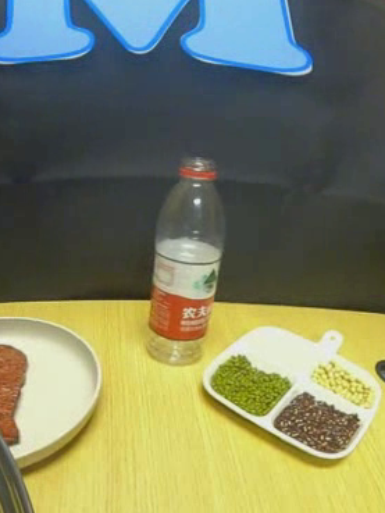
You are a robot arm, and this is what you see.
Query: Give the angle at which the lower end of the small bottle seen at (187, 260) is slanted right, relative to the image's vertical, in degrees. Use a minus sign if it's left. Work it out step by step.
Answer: Ends: lower (171, 364); upper (198, 157)
Result: -7
